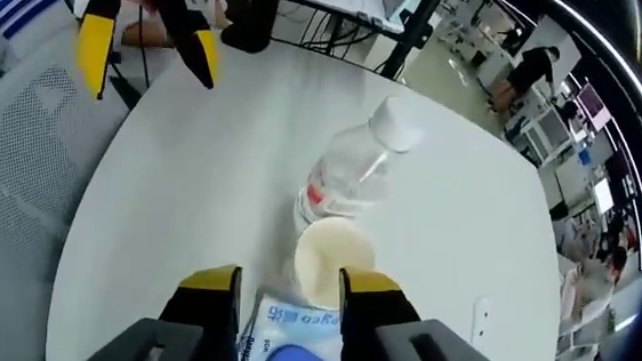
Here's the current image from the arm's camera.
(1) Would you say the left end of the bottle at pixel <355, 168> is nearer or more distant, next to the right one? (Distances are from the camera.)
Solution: More distant.
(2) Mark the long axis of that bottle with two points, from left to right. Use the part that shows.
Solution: <295, 224> and <413, 110>
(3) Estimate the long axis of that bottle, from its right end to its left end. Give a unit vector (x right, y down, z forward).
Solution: (-0.48, 0.51, 0.71)
